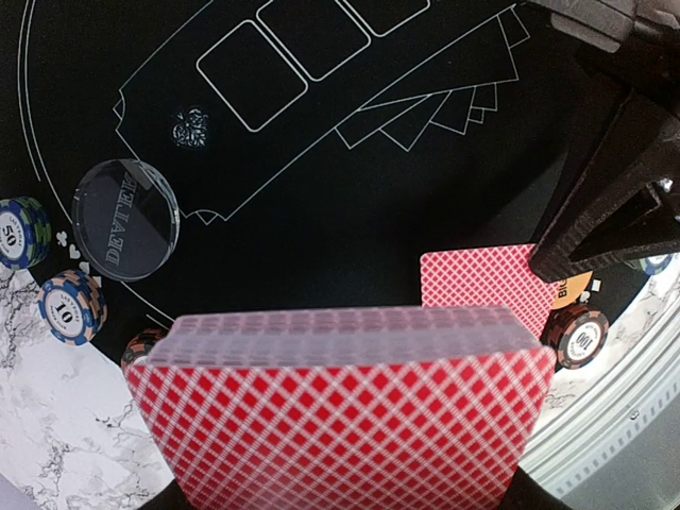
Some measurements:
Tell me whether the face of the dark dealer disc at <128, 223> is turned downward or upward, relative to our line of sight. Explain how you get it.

Normal (right, down, forward): x=0.05, y=0.26, z=-0.97
Result: downward

